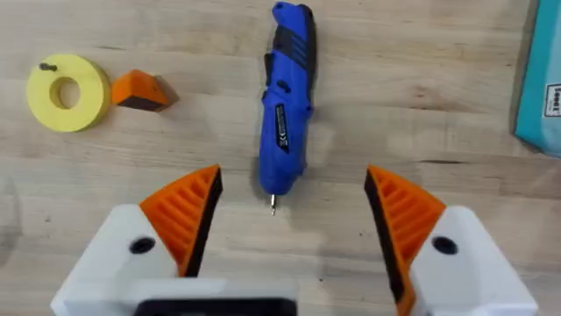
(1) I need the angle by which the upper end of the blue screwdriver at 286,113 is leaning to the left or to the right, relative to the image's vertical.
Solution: Right by 6°
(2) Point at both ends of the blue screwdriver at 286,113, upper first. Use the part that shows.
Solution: 296,3 and 276,214
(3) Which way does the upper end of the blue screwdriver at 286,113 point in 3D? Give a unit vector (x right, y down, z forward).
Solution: x=0.10, y=-0.99, z=-0.03
